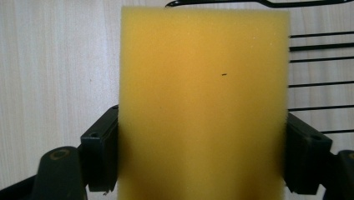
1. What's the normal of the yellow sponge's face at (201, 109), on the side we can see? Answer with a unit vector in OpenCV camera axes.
(0.02, 0.06, -1.00)
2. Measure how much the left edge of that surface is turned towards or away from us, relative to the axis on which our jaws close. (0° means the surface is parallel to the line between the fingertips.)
1 degree towards us.
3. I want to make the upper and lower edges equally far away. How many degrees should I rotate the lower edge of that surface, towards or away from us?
Turn it 7 degrees towards us.
